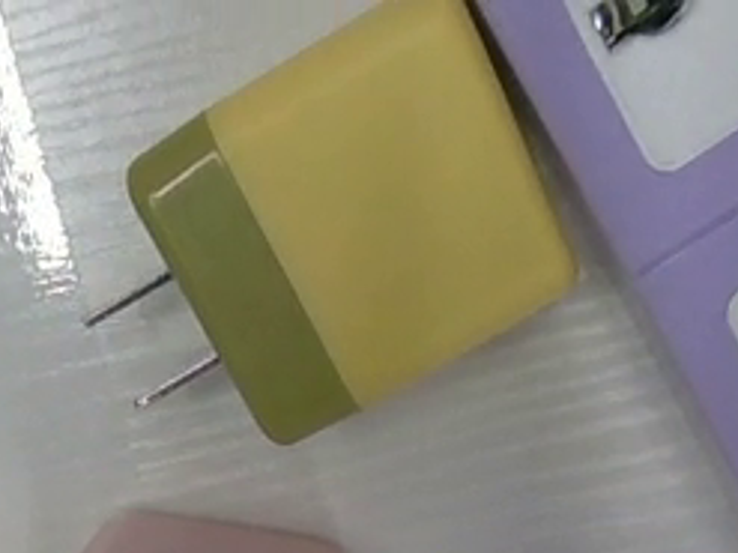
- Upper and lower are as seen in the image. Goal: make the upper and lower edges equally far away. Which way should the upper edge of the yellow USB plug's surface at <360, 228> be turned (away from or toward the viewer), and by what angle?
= turn it away from the viewer by 7°
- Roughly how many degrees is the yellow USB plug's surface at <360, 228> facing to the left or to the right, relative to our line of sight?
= left by 1°
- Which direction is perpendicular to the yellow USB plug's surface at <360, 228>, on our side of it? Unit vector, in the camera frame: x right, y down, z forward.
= x=-0.02, y=0.17, z=-0.99
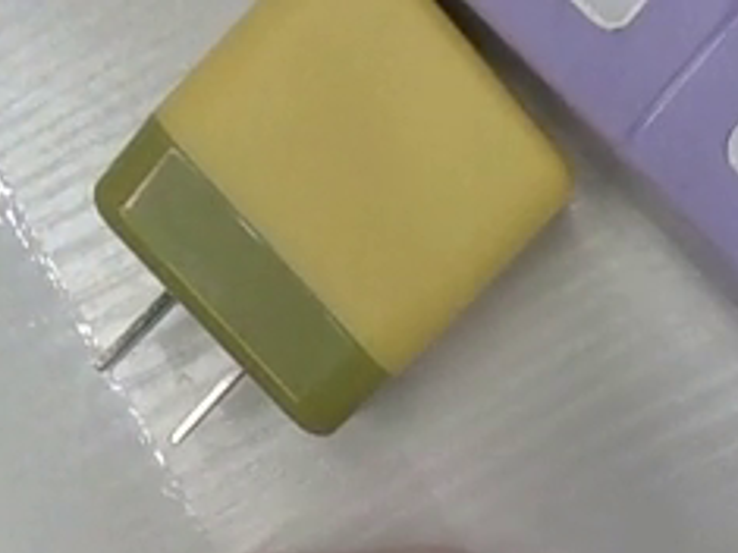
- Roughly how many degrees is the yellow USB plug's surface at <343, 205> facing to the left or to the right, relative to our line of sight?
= left by 7°
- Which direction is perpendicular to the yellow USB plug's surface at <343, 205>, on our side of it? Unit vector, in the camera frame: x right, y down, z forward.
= x=-0.10, y=0.04, z=-0.99
